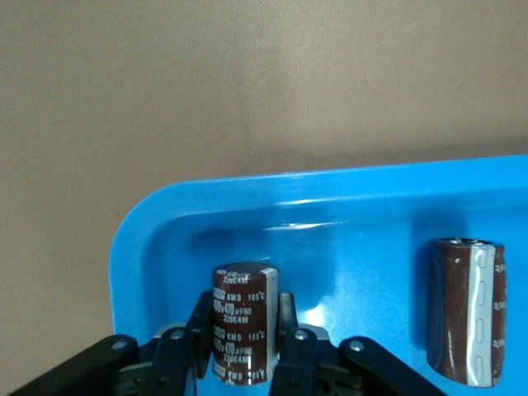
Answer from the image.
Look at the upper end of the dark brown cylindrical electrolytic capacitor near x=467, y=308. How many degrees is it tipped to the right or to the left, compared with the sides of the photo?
0 deg
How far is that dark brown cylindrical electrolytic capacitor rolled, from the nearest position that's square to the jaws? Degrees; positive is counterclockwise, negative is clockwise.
-1
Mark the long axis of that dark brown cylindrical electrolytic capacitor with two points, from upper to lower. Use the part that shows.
x=468, y=239 and x=467, y=384
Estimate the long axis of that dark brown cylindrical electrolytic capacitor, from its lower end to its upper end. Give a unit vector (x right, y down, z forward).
(0.01, -1.00, 0.01)
